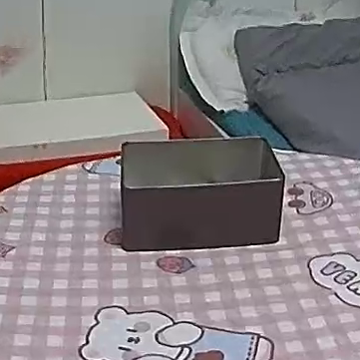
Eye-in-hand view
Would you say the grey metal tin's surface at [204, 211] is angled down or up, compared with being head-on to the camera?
down
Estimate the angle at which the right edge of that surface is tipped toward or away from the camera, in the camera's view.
8 degrees away
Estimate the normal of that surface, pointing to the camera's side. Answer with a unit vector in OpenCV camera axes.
x=0.08, y=0.47, z=-0.88
